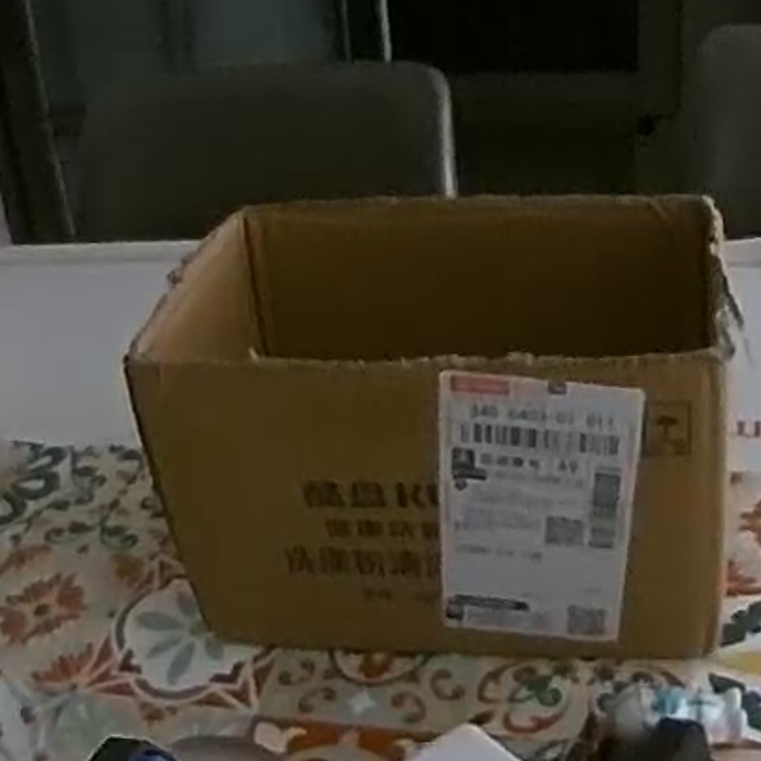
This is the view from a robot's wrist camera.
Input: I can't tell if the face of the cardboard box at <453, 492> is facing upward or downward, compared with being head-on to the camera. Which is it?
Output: down
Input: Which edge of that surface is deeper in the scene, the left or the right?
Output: left
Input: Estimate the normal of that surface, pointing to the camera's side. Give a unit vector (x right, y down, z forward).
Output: [-0.20, 0.53, -0.82]
